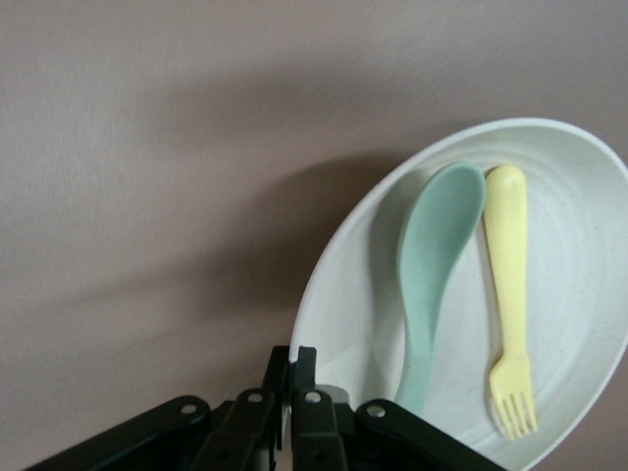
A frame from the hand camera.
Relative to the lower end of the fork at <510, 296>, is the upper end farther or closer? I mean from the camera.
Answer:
closer
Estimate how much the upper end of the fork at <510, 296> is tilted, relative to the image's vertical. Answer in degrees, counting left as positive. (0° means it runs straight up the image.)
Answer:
2
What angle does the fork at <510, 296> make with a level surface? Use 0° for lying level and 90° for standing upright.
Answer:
1 degree
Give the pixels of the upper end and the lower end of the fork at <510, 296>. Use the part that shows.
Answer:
<505, 165> and <516, 439>
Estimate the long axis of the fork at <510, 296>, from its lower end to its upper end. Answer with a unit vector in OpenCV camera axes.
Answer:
[-0.19, -0.94, -0.29]
